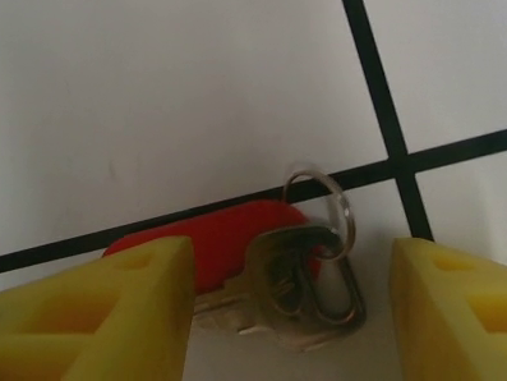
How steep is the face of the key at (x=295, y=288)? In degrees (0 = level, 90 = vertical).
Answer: 10 deg
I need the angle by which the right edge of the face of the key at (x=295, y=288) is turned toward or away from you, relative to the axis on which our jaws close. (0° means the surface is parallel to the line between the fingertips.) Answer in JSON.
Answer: {"direction": "toward", "degrees": 2}
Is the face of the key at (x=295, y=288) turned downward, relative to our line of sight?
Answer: yes
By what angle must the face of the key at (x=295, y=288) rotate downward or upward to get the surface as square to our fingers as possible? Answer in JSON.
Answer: {"turn": "down", "degrees": 25}
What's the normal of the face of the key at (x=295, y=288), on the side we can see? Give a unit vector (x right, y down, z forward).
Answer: (-0.10, 0.24, -0.97)
